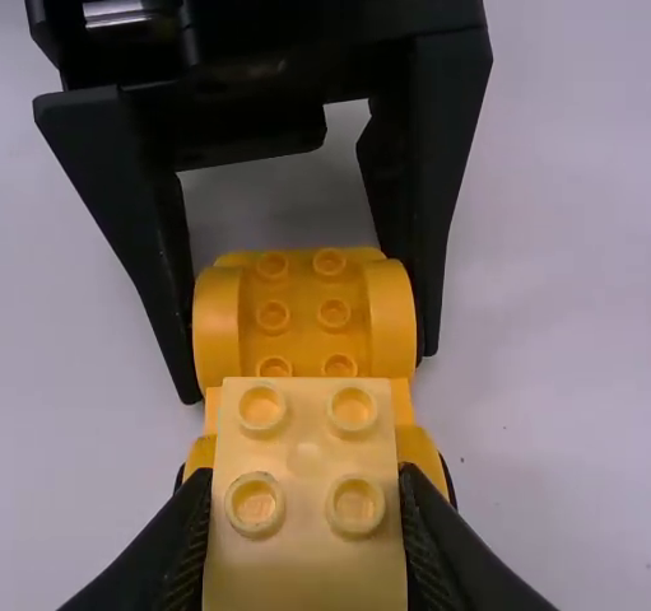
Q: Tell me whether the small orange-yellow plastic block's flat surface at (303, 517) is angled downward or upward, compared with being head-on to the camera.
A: Up
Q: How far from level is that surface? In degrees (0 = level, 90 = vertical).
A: 1 deg
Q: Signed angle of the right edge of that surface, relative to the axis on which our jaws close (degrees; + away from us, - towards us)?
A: 0
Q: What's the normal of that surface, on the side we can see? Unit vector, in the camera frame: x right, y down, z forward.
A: (0.02, -0.52, -0.85)
